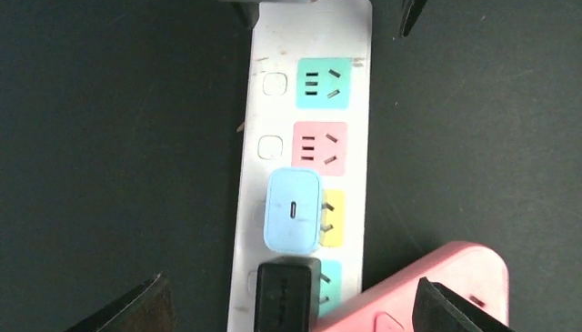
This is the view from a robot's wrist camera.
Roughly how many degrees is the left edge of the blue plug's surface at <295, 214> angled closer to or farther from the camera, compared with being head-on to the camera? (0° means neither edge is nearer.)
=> 5 deg farther from the camera
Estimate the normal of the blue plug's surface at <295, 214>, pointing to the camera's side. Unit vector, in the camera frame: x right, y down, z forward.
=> (-0.11, -0.21, -0.97)
